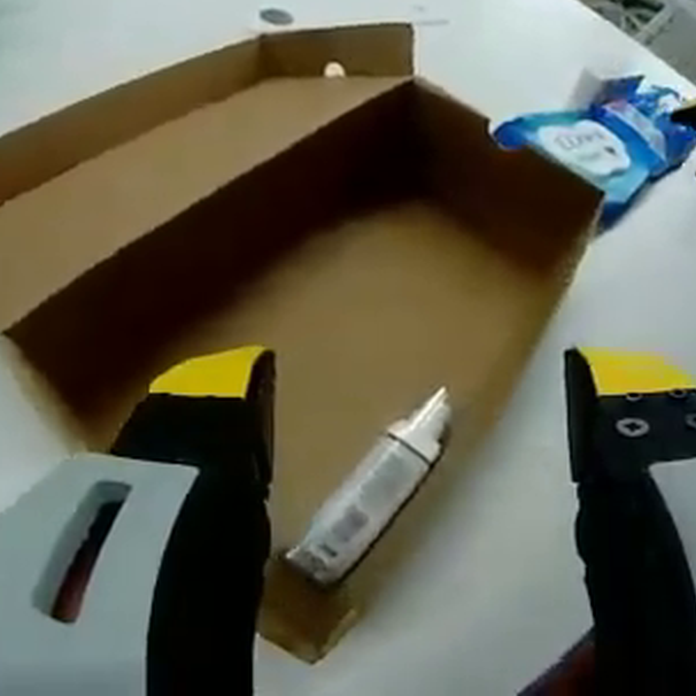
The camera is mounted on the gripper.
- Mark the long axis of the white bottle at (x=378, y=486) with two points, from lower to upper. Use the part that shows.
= (x=301, y=572) and (x=451, y=393)
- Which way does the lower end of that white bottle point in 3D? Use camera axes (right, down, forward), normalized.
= x=-0.62, y=0.63, z=-0.47
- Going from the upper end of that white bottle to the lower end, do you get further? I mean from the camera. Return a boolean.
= false
